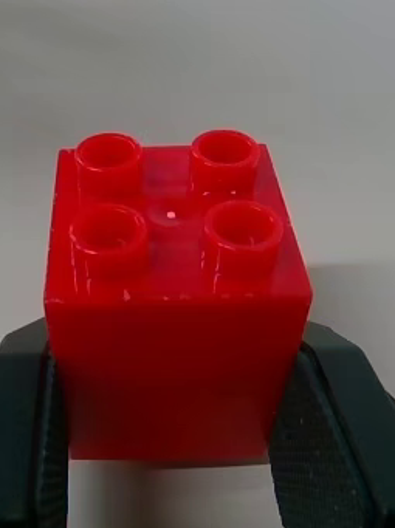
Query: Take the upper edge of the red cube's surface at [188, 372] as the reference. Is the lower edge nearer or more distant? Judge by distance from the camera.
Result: more distant
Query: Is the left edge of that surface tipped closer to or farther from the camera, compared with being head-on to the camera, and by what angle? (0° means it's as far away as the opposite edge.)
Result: closer by 5°
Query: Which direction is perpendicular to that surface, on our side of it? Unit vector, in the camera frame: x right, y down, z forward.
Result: (0.08, 0.62, -0.78)
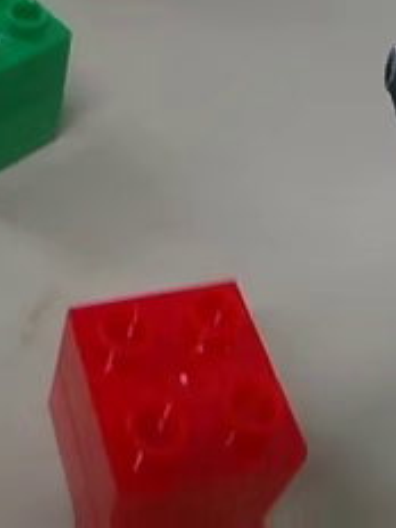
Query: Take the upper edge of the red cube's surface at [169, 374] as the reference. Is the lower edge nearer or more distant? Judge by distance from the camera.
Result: nearer
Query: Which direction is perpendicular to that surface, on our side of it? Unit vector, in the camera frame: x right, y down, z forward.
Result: (0.11, -0.53, -0.84)
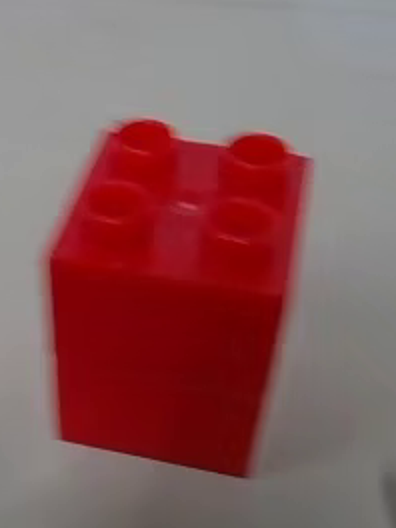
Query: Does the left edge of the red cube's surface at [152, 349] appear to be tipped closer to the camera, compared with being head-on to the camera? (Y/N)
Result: N
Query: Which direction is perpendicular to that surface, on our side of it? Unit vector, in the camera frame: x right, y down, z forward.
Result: (-0.13, 0.61, -0.78)
